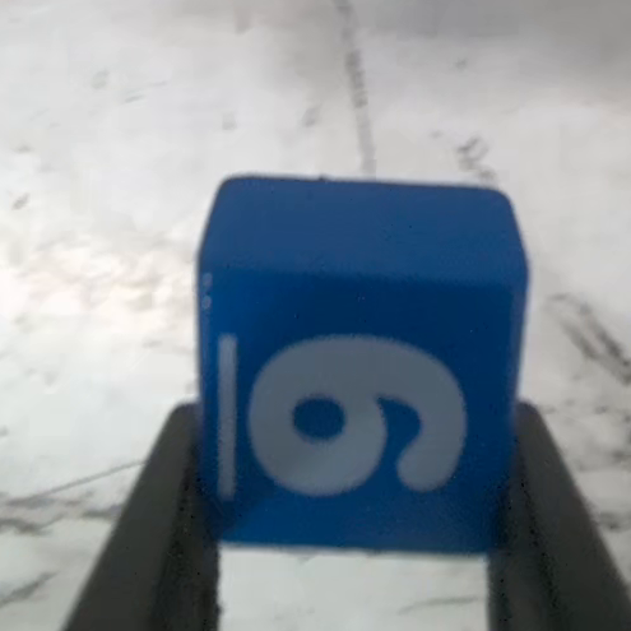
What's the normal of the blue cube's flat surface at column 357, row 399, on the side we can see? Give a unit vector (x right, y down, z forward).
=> x=-0.05, y=0.58, z=-0.82
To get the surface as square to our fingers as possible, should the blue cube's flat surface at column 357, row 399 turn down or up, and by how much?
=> Turn it down by 12°.
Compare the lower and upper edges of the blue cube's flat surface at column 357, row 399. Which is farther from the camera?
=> The lower edge.
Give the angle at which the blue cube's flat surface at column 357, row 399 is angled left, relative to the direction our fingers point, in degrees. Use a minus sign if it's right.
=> 1
